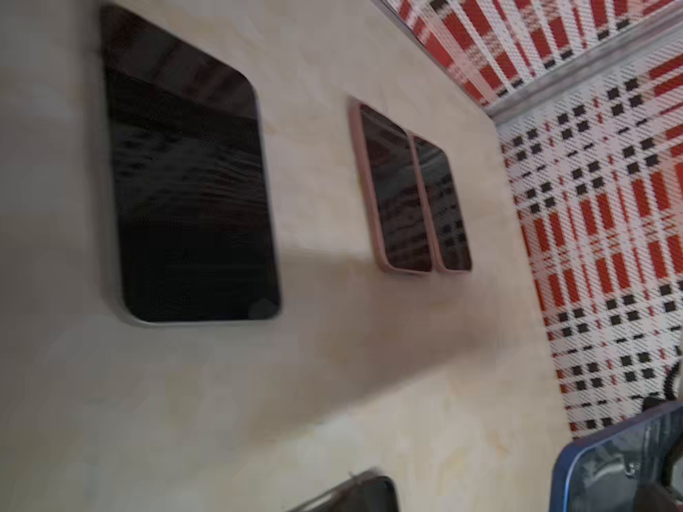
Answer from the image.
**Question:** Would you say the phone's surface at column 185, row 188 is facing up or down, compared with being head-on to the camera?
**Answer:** Up.

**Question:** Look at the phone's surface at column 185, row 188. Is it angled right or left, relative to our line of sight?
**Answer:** Right.

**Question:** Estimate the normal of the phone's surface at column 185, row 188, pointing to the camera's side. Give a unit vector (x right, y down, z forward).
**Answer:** [0.63, -0.29, -0.71]

